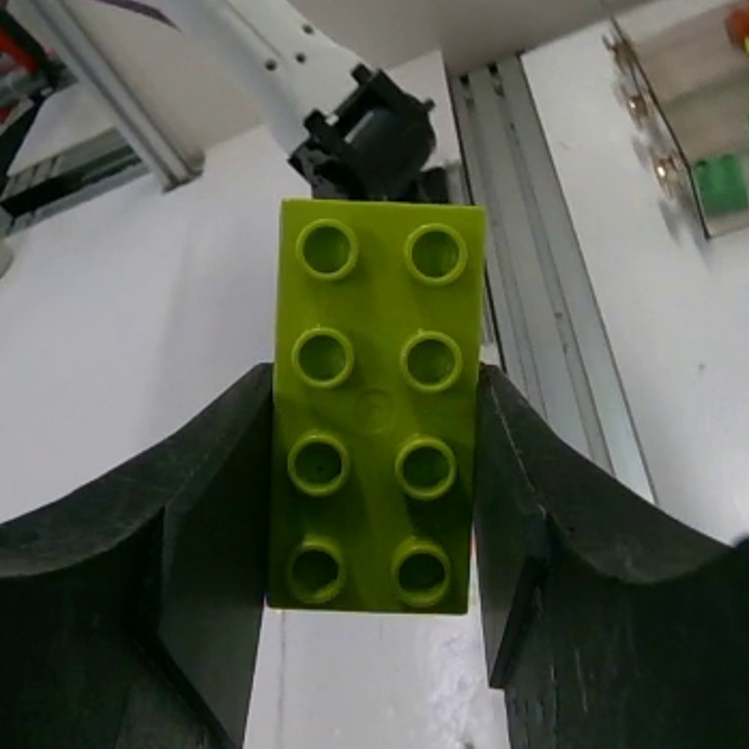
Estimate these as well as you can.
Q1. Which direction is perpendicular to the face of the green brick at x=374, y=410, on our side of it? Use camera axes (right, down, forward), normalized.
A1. (-0.03, 0.09, -1.00)

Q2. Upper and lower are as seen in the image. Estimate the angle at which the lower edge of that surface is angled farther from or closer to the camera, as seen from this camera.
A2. 7° farther from the camera

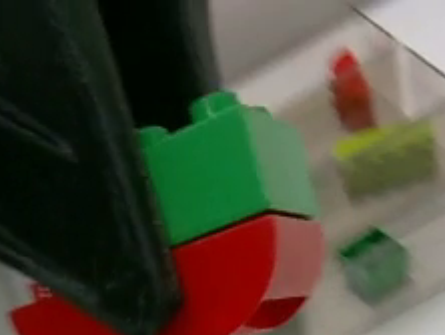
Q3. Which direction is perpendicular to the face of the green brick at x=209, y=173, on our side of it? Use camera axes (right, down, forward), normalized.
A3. (-0.31, -0.14, -0.94)

